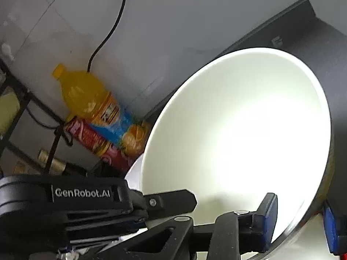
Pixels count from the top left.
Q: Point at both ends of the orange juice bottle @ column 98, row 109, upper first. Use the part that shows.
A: column 58, row 63 and column 142, row 151
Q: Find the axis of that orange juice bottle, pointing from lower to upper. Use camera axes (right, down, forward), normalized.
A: (-0.67, -0.64, -0.38)
